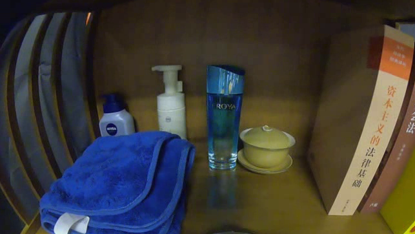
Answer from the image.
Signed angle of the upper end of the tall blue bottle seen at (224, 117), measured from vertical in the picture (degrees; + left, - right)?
-4
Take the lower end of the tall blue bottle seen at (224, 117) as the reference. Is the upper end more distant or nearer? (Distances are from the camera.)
Nearer
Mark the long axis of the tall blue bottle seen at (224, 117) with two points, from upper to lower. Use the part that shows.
(228, 65) and (221, 169)
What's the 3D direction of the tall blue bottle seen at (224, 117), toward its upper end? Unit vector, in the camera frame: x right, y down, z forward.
[0.00, -0.94, -0.34]
